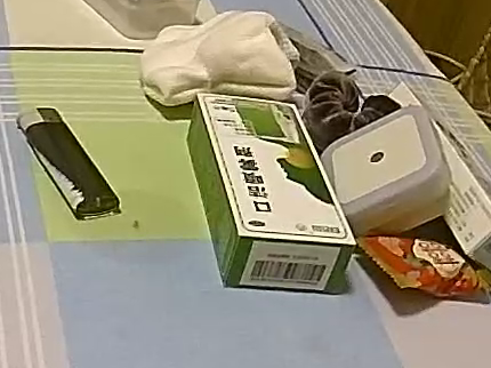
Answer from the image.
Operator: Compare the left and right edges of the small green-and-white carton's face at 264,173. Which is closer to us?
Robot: Left.
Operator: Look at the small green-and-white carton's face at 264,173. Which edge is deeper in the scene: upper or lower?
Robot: Upper.
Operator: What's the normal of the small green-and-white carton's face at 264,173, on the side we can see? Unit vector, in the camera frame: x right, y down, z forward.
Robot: (0.25, -0.78, -0.57)
